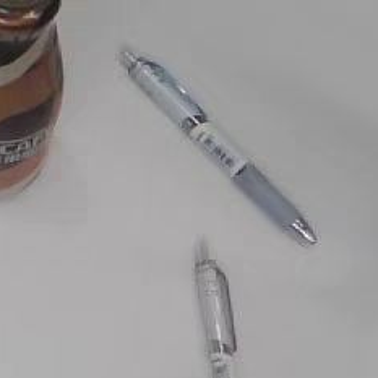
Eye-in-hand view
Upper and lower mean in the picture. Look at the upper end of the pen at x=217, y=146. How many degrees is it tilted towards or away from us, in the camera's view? 7 degrees away
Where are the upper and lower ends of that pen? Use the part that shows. x=124, y=47 and x=311, y=246
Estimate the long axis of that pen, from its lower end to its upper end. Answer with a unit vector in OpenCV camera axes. x=-0.67, y=-0.73, z=0.11
